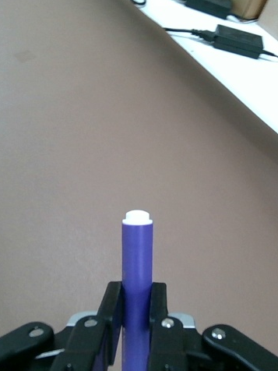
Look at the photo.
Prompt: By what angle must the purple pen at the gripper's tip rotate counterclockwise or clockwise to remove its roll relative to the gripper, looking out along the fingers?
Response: Turn it counterclockwise by 2 degrees

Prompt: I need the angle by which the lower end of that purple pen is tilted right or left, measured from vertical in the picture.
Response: Left by 1 degree

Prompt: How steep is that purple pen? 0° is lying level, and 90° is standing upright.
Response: 35 degrees

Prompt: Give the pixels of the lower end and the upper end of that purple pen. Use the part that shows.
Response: <135, 370> and <138, 210>

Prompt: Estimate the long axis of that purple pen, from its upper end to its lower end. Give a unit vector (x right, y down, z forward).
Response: (-0.02, 1.00, 0.06)

